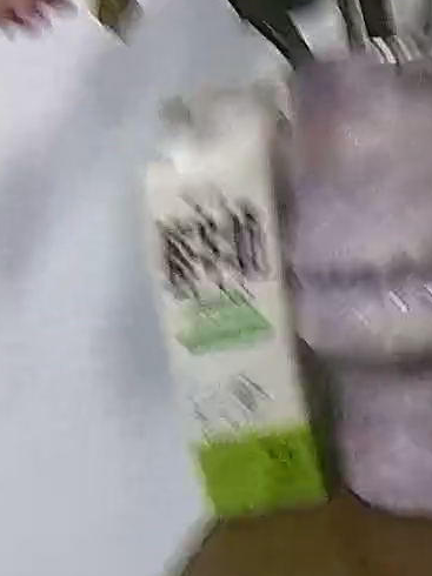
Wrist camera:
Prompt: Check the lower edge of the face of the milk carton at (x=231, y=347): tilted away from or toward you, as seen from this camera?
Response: Away

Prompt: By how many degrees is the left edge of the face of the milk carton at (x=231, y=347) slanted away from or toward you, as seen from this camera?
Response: Away by 17 deg

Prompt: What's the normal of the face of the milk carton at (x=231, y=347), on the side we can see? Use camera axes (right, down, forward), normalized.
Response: x=-0.30, y=0.28, z=-0.91

